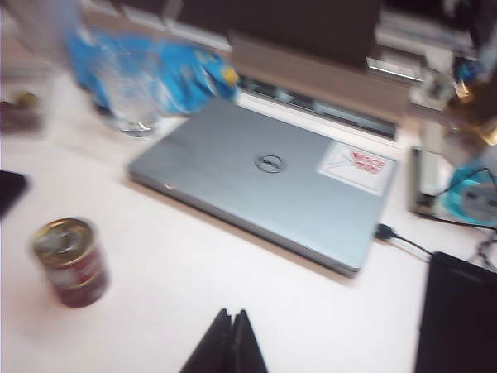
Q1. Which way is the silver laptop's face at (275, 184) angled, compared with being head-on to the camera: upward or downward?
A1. Up

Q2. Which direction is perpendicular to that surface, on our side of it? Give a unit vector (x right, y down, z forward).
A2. x=0.06, y=-0.72, z=-0.69

